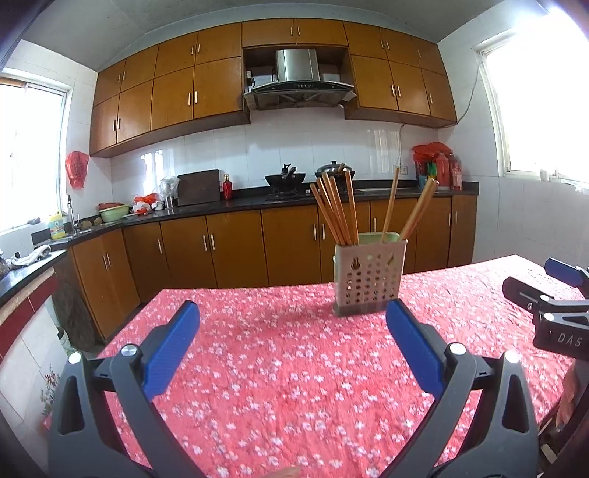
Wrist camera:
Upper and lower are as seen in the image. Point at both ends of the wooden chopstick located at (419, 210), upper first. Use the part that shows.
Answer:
(434, 179) and (401, 240)
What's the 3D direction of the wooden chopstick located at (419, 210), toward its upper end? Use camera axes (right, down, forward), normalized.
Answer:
x=0.28, y=-0.80, z=-0.53
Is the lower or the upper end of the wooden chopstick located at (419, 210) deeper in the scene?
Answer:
Lower
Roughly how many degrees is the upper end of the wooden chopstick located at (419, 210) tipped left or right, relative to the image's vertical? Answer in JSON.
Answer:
{"direction": "right", "degrees": 28}
